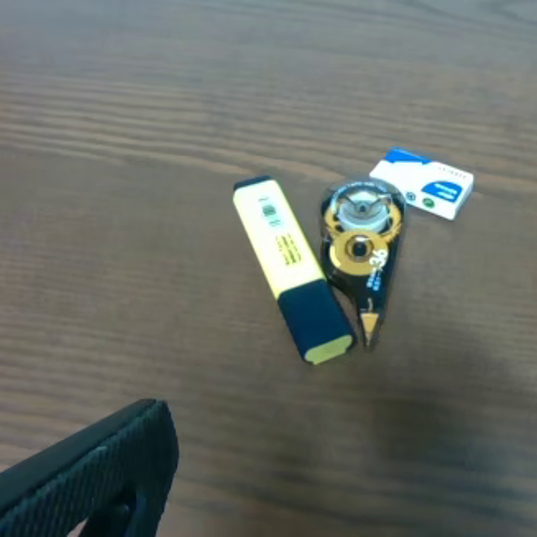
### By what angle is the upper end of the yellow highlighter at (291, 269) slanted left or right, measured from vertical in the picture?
23 degrees left

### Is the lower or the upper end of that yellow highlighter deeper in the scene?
upper

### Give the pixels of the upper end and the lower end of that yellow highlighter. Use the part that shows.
(251, 177) and (330, 359)

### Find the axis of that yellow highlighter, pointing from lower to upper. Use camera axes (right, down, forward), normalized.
x=-0.29, y=-0.73, z=0.62

